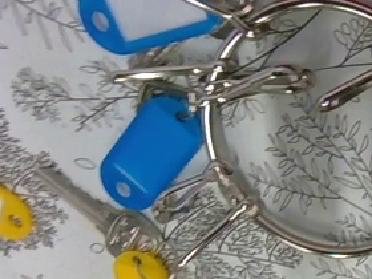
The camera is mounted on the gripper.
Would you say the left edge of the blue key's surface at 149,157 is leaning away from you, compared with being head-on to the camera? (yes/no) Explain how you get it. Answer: Normal (right, down, forward): x=-0.52, y=0.29, z=-0.81
Result: yes
